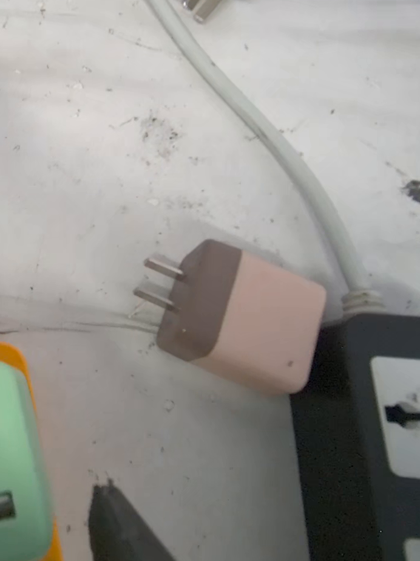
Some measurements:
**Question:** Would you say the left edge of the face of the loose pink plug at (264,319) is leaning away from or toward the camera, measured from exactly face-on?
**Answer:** Toward the camera

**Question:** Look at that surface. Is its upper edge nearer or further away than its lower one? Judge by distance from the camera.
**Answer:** Further away

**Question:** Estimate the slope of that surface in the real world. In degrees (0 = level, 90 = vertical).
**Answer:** 2°

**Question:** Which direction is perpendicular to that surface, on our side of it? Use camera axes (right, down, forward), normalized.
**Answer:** x=0.43, y=-0.28, z=-0.86

